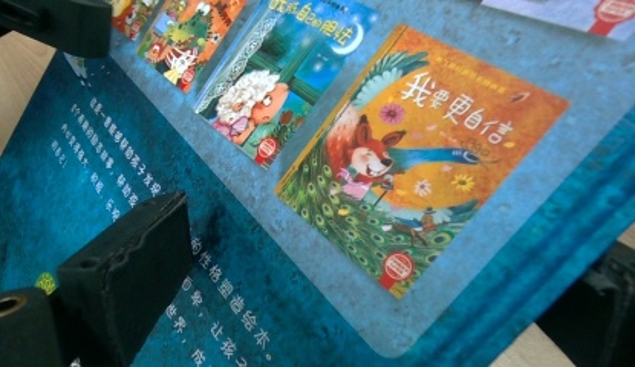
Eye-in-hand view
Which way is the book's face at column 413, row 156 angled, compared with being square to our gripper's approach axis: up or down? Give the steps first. Normal (right, down, forward): x=-0.40, y=-0.10, z=-0.91
Fingers: x=-0.03, y=-0.31, z=0.95
Result: Up
